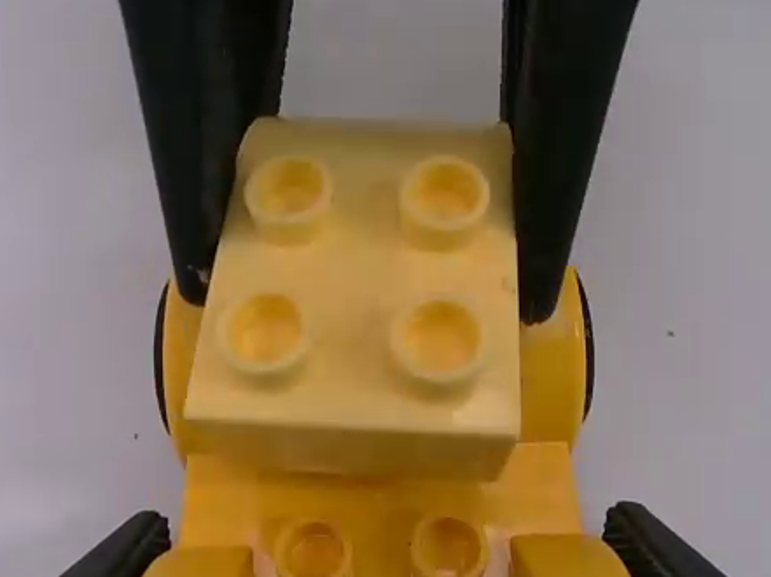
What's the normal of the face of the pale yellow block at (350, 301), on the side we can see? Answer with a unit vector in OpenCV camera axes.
[0.00, -0.39, -0.92]
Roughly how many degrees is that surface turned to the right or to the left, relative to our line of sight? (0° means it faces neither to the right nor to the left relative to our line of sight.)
3° left.
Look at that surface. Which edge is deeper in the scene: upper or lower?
Upper.
